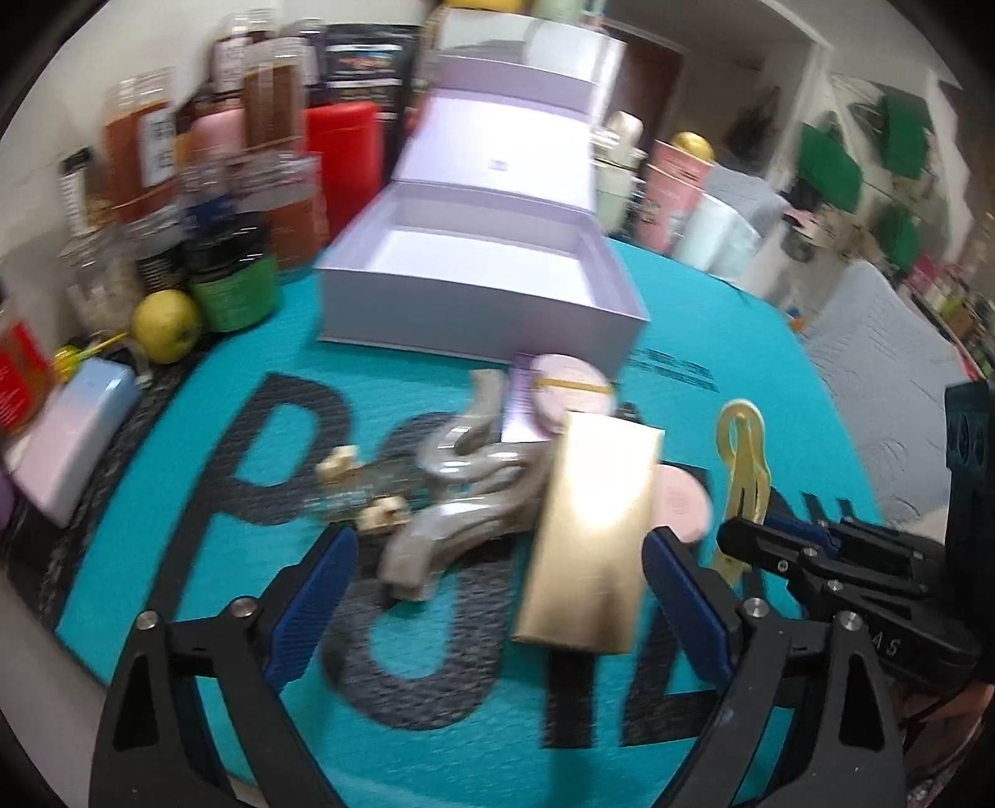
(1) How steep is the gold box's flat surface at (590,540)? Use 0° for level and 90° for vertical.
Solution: 14 degrees
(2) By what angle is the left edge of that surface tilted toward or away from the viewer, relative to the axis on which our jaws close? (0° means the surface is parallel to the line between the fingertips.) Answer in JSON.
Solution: {"direction": "none", "degrees": 0}
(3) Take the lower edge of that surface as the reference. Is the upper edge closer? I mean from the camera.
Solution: no
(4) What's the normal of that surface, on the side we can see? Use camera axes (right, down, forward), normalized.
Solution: [0.01, -0.53, -0.85]
